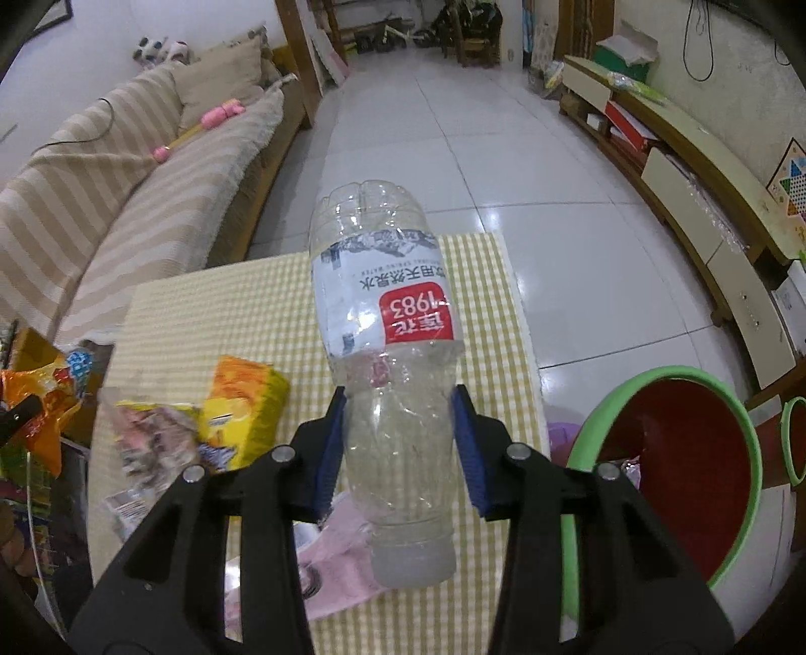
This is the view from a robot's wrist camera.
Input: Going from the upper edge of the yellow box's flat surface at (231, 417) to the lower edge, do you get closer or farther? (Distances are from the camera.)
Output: closer
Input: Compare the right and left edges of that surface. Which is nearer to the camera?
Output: right
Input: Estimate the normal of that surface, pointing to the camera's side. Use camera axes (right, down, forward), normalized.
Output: x=-0.09, y=-0.52, z=-0.85
